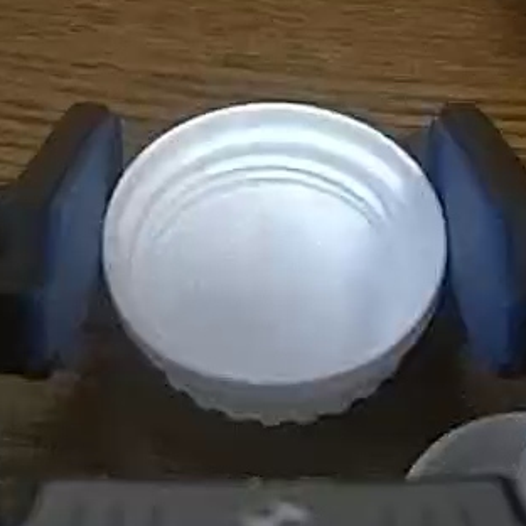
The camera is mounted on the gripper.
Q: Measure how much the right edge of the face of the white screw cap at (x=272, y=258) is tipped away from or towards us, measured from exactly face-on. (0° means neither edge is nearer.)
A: 1° away
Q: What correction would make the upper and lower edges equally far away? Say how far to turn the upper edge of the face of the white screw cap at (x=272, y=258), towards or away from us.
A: turn it 23° towards us
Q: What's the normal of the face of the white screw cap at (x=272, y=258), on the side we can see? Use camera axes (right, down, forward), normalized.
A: (0.01, -0.39, -0.92)
